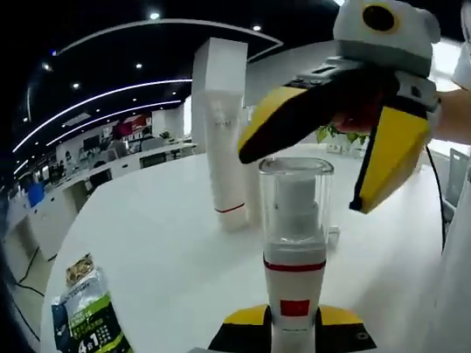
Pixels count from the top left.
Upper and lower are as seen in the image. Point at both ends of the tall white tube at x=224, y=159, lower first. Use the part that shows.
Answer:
x=234, y=230 and x=220, y=89
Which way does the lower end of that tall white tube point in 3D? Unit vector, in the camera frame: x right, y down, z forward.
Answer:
x=0.11, y=0.97, z=0.23
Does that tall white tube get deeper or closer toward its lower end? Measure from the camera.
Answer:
deeper
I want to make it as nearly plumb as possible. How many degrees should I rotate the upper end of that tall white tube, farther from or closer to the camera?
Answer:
turn it closer to the camera by 2 degrees
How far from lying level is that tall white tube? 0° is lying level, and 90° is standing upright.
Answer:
87 degrees
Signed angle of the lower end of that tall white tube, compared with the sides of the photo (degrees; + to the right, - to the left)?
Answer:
6
